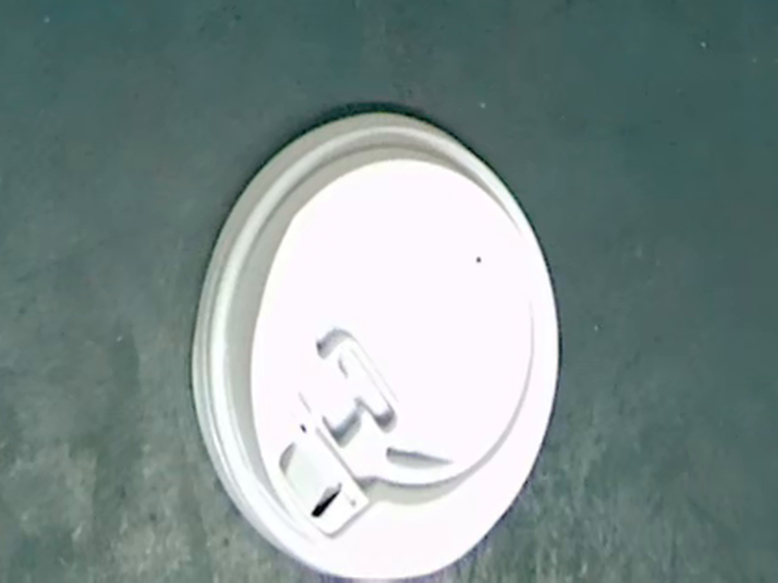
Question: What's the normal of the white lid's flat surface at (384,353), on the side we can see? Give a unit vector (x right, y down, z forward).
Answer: (0.35, 0.17, -0.92)

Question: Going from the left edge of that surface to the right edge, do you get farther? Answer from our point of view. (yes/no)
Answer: Yes.

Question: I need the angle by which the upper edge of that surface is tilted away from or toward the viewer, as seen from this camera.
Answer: 12 degrees toward.

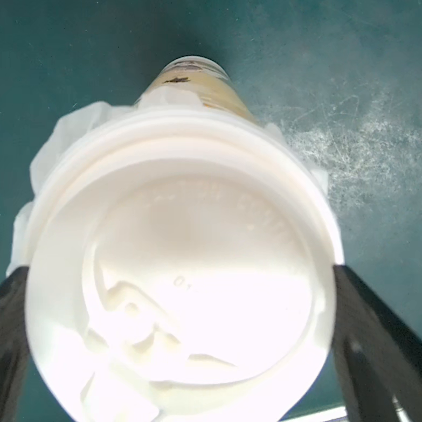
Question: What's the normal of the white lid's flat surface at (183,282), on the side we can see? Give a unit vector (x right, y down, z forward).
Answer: (0.05, 0.38, -0.93)

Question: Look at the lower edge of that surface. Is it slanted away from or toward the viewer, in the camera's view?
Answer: Away.

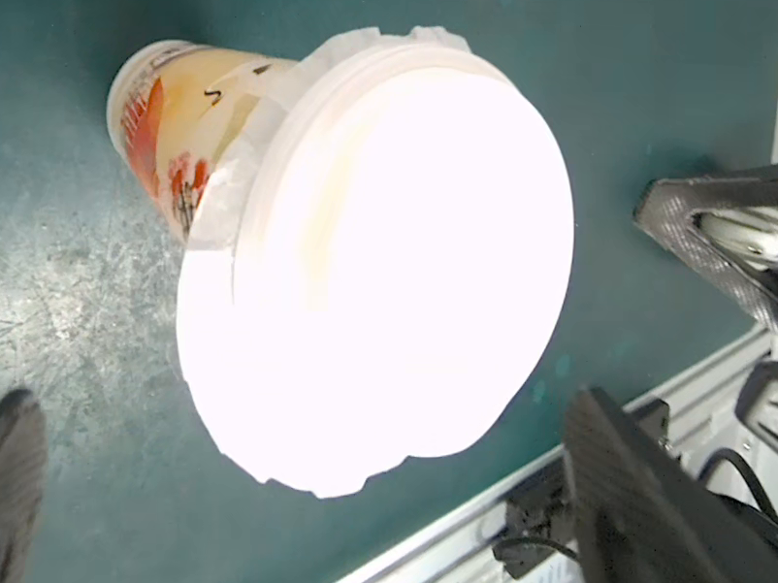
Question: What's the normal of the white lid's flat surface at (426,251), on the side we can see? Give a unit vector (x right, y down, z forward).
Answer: (0.56, 0.40, -0.73)

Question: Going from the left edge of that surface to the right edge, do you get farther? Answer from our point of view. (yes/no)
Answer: Yes.

